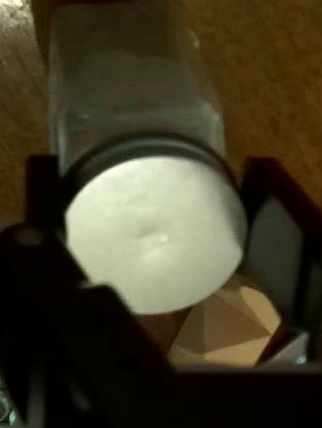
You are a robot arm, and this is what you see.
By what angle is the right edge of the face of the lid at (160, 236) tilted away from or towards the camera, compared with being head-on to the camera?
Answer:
13° away from the camera
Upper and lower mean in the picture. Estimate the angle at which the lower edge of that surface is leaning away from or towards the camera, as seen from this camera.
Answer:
25° away from the camera
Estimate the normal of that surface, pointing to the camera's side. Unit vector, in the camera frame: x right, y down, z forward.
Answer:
(0.20, 0.39, -0.90)
